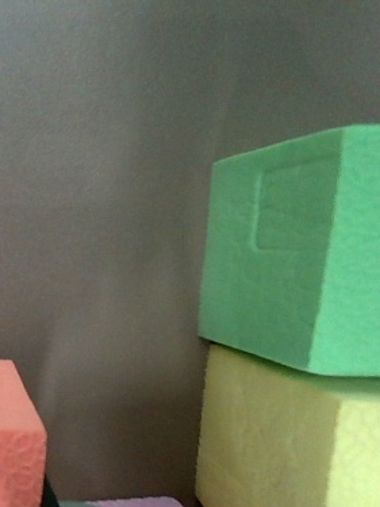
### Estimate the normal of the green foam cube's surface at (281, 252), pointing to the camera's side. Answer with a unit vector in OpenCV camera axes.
x=-0.90, y=-0.05, z=-0.43

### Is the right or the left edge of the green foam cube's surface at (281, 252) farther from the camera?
The left edge.

